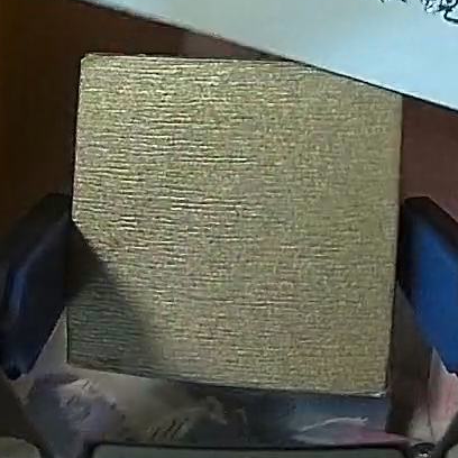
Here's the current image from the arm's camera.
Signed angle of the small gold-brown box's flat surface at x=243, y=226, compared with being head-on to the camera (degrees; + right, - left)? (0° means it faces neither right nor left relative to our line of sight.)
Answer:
-7
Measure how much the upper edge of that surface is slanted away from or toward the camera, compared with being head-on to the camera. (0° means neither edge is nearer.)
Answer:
away from the camera by 11 deg
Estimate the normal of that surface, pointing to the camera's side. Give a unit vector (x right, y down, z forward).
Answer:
x=-0.14, y=-0.19, z=-0.97
